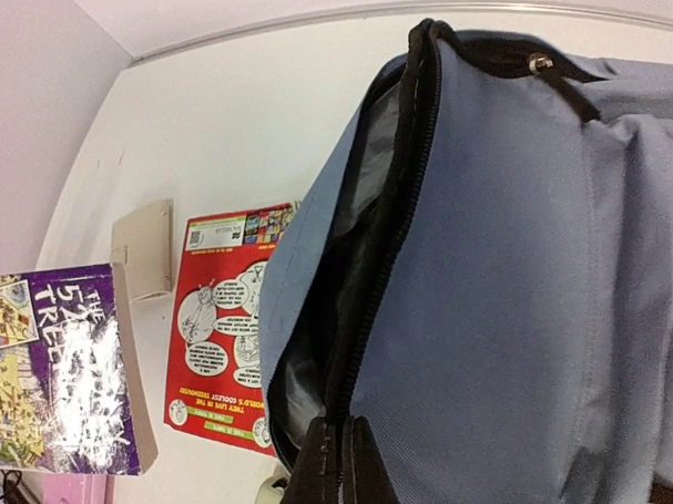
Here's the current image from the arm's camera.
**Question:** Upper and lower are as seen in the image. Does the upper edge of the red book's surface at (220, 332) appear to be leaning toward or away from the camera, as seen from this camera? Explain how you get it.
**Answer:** Normal (right, down, forward): [-0.39, -0.30, -0.87]
Result: away from the camera

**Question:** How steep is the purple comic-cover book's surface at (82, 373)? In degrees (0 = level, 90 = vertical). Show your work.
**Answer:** Normal (right, down, forward): [0.19, -0.20, -0.96]
Up: [-0.35, -0.31, -0.89]
Result: 32°

